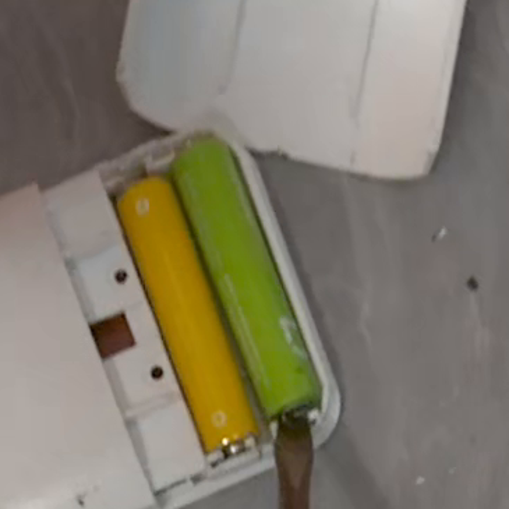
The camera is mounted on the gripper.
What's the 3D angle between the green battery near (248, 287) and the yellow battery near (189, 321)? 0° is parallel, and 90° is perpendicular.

1 deg

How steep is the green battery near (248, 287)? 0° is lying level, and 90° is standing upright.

1 deg

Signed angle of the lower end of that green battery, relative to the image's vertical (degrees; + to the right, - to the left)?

20

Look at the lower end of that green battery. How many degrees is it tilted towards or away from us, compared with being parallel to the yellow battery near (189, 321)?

0 deg

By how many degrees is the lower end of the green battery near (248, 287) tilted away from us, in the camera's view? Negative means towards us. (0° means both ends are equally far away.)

-22

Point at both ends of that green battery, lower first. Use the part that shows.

(296, 420) and (194, 139)

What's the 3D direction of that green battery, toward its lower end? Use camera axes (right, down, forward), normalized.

x=0.35, y=0.85, z=-0.38

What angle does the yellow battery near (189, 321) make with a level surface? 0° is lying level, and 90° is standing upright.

2 deg

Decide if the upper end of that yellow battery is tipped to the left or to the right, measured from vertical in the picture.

Left

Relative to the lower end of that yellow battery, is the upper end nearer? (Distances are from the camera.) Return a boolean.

False

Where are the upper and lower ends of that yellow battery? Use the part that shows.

(139, 180) and (235, 449)

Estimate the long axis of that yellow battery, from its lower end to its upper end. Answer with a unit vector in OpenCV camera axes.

x=-0.35, y=-0.85, z=0.39

